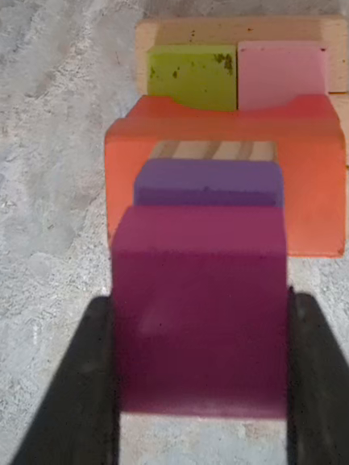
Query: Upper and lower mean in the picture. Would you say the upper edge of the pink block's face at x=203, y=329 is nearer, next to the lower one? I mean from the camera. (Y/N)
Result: Y
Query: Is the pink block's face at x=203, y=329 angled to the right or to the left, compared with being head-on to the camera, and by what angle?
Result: Left by 2 deg.
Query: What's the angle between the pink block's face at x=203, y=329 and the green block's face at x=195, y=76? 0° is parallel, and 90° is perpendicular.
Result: 9 deg.
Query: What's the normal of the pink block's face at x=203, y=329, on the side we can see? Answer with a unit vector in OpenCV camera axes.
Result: x=-0.08, y=0.23, z=-0.97
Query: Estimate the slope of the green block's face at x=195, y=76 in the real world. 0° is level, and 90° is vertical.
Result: 15 deg.
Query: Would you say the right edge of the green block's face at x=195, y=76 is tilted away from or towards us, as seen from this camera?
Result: Towards.
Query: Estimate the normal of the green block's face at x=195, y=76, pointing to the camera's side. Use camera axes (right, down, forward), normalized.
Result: x=-0.24, y=0.22, z=-0.94
